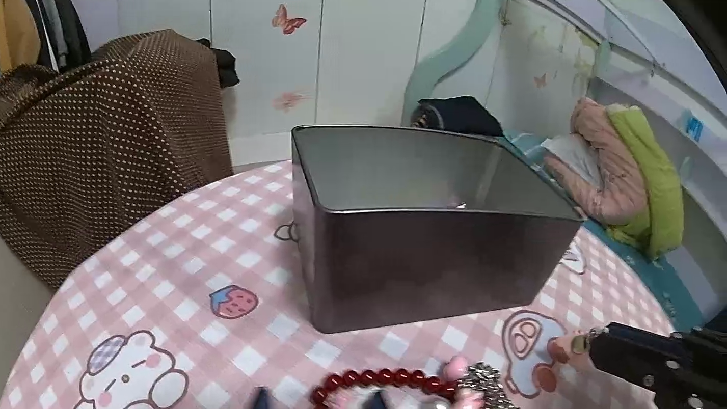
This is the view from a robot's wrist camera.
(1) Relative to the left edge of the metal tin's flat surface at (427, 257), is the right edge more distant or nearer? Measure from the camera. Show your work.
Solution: Normal (right, down, forward): [0.26, 0.54, -0.80]
Result: more distant
